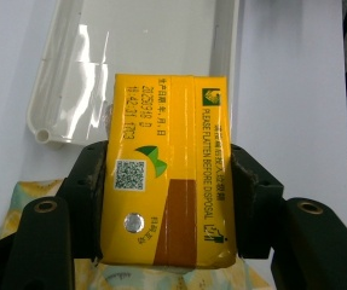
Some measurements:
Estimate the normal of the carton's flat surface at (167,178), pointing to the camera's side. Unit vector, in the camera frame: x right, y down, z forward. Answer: (0.10, -0.34, -0.93)
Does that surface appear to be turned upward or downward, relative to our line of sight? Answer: up
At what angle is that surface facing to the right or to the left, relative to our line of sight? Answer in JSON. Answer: {"direction": "right", "degrees": 5}
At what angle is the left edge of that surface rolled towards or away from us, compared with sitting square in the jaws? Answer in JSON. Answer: {"direction": "away", "degrees": 1}
